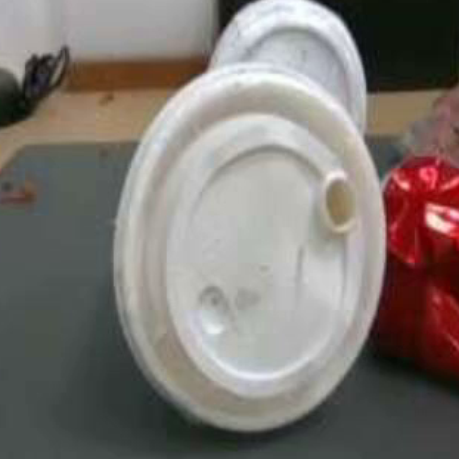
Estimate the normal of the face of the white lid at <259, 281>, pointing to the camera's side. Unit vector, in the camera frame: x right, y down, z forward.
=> x=0.24, y=0.09, z=-0.97
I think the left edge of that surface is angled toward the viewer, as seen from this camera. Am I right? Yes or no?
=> Yes
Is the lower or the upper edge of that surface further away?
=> Lower
